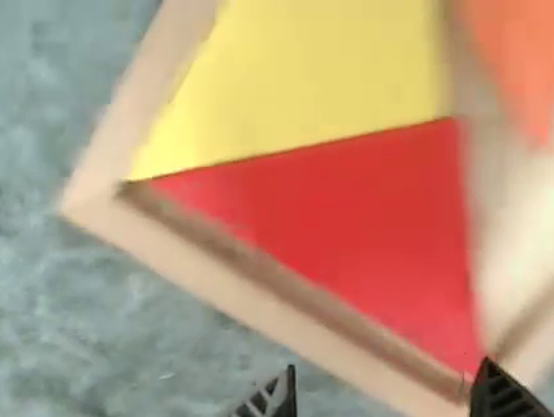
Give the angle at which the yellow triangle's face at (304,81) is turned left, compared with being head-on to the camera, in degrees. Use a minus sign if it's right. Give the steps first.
Normal (right, down, forward): x=-0.08, y=0.31, z=-0.95
Result: 2
